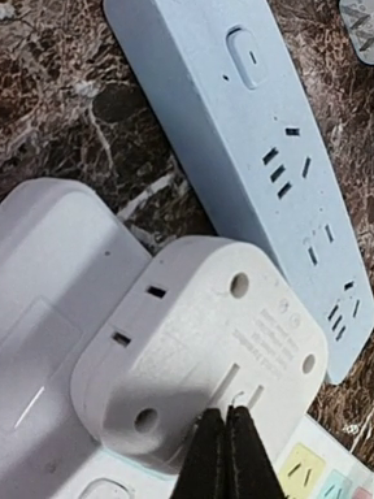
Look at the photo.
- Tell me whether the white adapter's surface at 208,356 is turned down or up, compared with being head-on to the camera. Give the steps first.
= Normal (right, down, forward): [0.61, 0.12, -0.78]
Result: Down.
